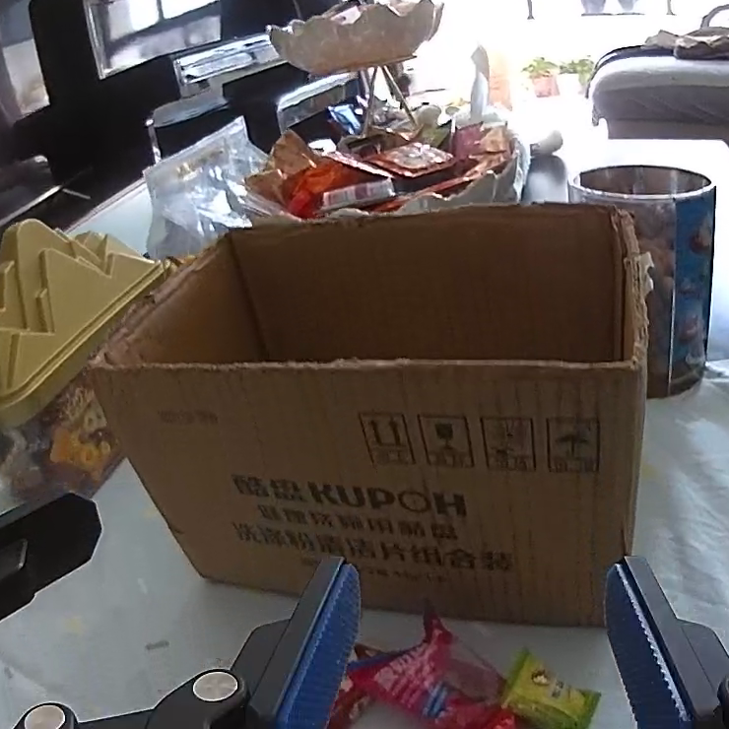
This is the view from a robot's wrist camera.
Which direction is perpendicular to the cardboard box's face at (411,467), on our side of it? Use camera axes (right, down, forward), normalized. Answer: [-0.32, 0.57, -0.75]
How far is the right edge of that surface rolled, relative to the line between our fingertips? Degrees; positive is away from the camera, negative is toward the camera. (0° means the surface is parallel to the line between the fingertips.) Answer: -10
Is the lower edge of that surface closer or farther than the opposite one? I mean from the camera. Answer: Farther
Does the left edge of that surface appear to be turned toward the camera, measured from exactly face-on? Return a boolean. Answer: False
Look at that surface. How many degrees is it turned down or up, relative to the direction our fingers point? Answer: Down by 25°
